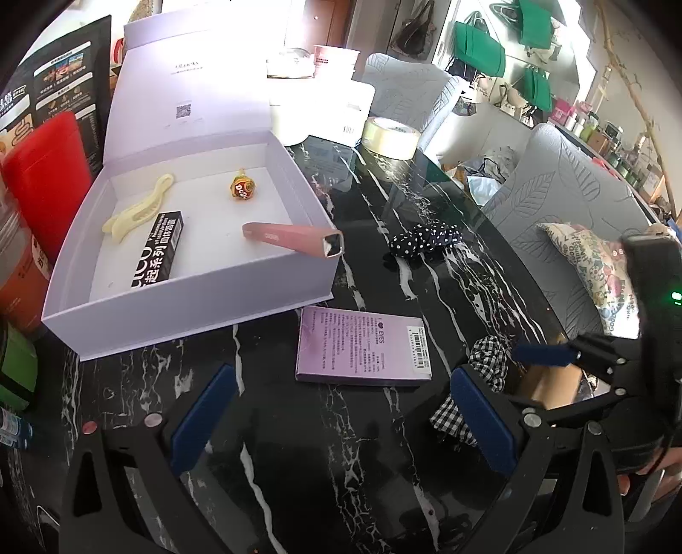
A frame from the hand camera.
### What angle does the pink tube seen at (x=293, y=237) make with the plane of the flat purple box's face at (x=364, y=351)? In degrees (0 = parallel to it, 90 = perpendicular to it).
33 degrees

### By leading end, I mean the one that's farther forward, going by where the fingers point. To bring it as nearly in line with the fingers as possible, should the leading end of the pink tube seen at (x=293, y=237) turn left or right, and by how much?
Turn it 38 degrees right

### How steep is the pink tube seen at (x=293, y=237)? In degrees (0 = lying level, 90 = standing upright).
33 degrees

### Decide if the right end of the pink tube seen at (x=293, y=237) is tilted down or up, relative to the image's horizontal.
Down

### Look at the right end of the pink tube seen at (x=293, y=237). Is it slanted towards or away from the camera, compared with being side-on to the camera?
Towards

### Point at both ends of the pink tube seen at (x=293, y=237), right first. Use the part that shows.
(x=344, y=247) and (x=242, y=228)

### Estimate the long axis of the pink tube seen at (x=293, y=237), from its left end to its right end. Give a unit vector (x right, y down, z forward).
[0.62, 0.22, -0.75]

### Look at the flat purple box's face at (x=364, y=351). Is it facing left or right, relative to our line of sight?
Right

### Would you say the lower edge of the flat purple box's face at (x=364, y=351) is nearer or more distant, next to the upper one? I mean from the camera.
Nearer

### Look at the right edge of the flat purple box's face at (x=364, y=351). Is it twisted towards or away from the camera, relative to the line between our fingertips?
Away

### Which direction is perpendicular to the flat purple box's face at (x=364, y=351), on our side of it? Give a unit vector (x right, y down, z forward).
[0.17, -0.63, -0.76]

